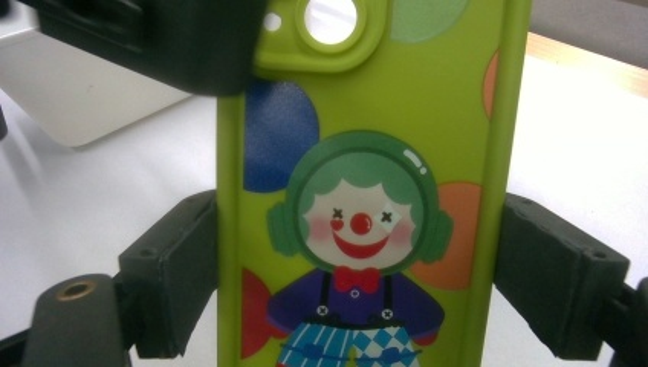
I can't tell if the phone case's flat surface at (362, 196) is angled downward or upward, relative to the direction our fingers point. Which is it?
upward
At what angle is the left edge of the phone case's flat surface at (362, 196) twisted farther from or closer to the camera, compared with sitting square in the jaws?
2° farther from the camera
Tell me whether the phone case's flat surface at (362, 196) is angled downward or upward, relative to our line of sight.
downward
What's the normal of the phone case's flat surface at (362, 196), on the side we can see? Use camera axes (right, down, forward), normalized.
[-0.03, 0.16, -0.99]
